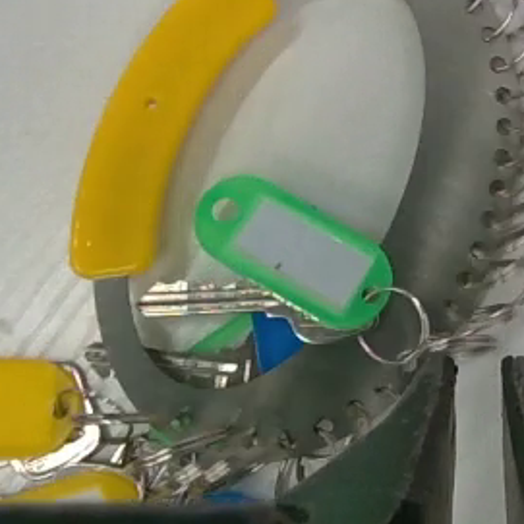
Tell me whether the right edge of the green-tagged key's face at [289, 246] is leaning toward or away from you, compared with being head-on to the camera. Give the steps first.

Normal (right, down, forward): (-0.21, -0.28, -0.94)
Result: Toward.

